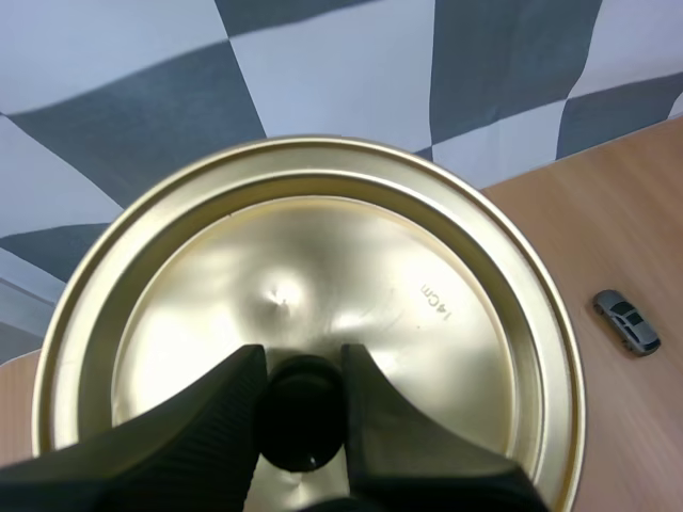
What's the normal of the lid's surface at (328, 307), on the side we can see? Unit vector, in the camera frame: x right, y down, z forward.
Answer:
[-0.02, -0.16, -0.99]
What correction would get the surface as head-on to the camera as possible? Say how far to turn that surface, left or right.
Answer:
turn it right by 3°
